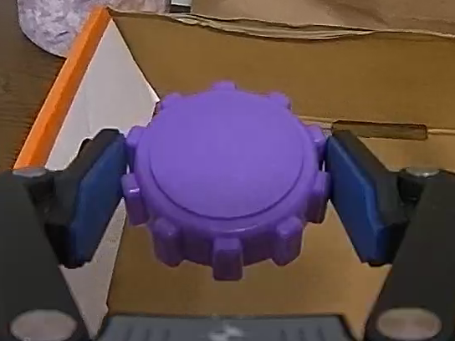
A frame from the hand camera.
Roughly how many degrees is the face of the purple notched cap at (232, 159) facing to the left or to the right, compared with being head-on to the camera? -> to the left by 5 deg
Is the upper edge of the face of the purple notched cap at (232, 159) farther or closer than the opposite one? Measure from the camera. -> farther
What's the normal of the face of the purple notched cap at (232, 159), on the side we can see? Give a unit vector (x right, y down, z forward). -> x=-0.07, y=-0.61, z=-0.79
